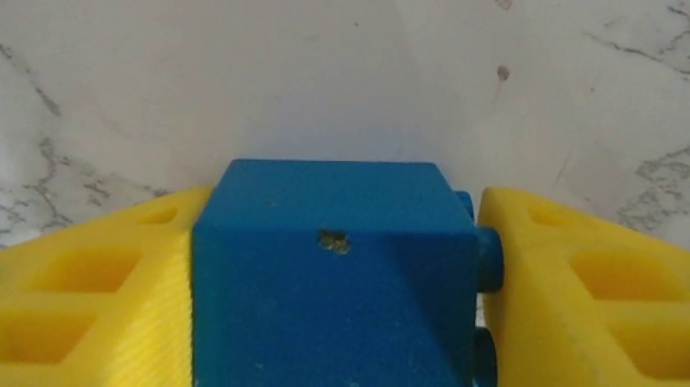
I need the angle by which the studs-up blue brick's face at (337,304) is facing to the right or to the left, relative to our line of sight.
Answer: 0 degrees
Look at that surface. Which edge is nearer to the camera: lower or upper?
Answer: upper
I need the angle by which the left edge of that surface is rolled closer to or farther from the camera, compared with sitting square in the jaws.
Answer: closer by 2 degrees
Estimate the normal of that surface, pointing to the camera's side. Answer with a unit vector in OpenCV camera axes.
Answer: x=0.01, y=0.26, z=-0.96
